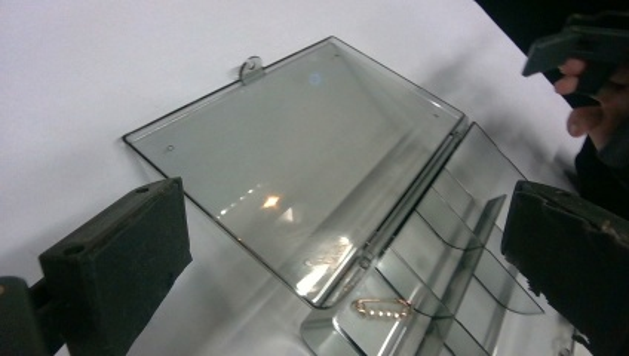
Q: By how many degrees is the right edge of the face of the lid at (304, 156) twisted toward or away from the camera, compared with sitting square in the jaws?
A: 26° away from the camera
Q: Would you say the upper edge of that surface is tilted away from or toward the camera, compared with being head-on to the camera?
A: Away from the camera
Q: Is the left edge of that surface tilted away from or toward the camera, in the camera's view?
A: Toward the camera
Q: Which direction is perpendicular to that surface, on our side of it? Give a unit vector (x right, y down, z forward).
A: [0.43, -0.41, -0.80]
